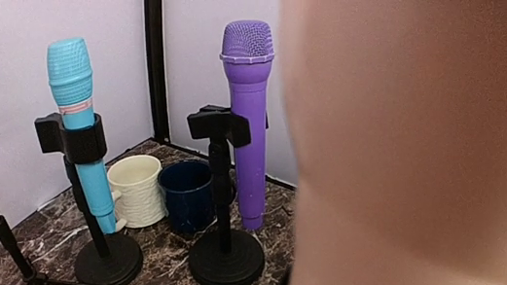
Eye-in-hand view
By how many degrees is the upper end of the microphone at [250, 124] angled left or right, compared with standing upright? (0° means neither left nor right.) 2 degrees left
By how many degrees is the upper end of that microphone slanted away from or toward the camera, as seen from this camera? 30 degrees toward the camera
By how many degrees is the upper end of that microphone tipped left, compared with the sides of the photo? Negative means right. 1
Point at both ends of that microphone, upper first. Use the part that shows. [250, 20] and [254, 229]
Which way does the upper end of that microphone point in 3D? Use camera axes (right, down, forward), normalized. (-0.02, -0.87, -0.49)
